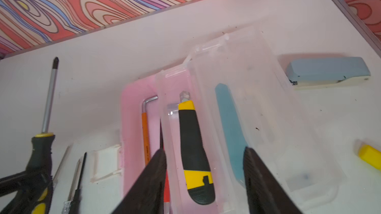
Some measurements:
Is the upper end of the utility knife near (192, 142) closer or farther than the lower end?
Farther.

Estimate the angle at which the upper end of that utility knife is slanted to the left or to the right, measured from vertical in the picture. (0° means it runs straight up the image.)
10° left.

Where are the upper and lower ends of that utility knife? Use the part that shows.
(183, 91) and (203, 206)

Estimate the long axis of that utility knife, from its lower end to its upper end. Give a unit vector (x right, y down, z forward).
x=-0.20, y=-0.90, z=0.39

